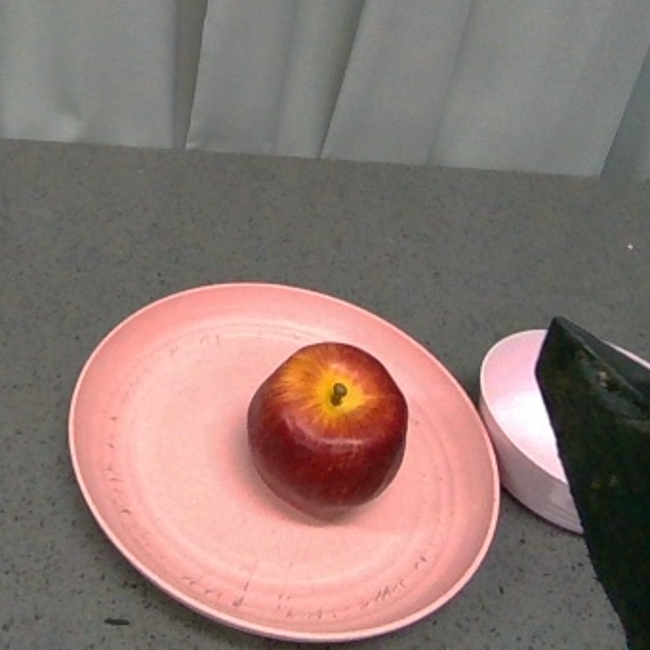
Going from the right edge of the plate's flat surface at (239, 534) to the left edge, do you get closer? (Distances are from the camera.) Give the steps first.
Normal (right, down, forward): (0.18, -0.71, -0.68)
Result: yes
